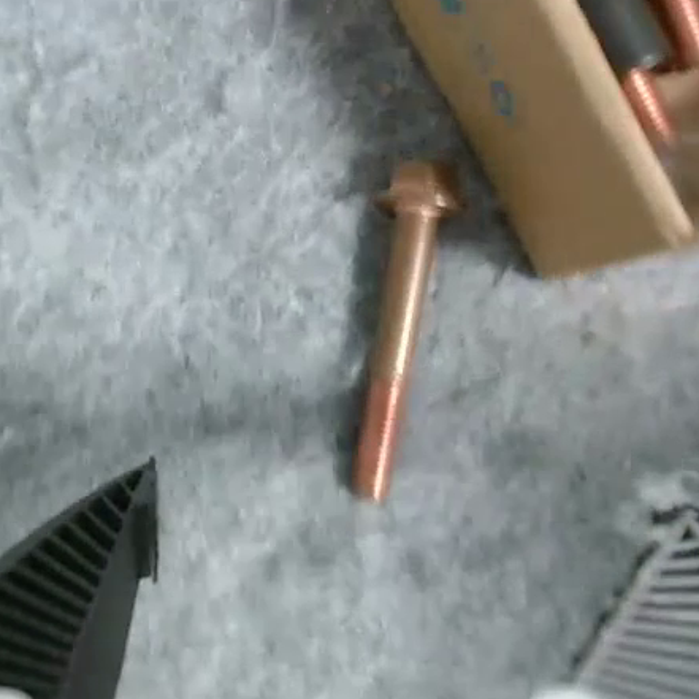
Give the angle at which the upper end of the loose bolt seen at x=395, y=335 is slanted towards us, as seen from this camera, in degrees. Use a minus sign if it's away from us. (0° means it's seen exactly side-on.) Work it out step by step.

Ends: upper x=429, y=161; lower x=364, y=500
Axis, lower to upper (right, down, forward): (0.18, -0.98, -0.01)
Result: -1

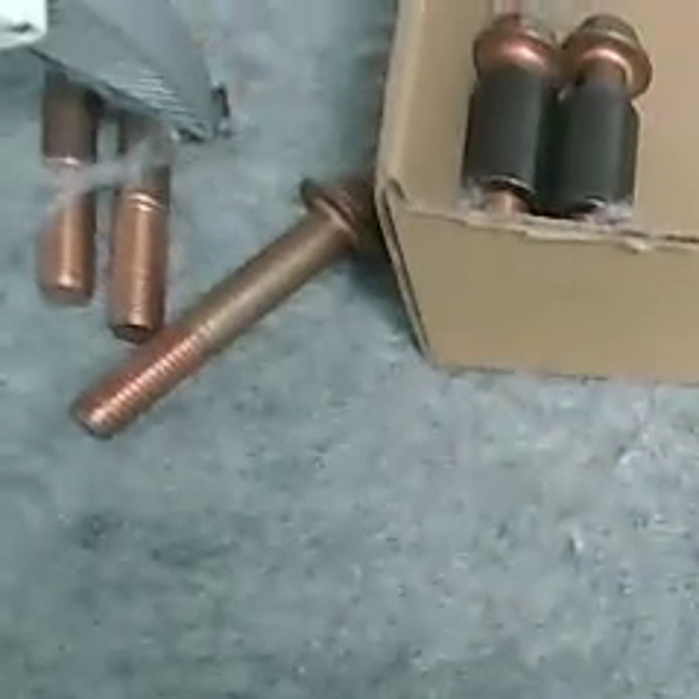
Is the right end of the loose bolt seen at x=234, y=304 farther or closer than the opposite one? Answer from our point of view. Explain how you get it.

Ends: right x=379, y=187; left x=84, y=427
Axis, left to right (right, down, forward): (0.71, -0.65, 0.26)
Result: farther

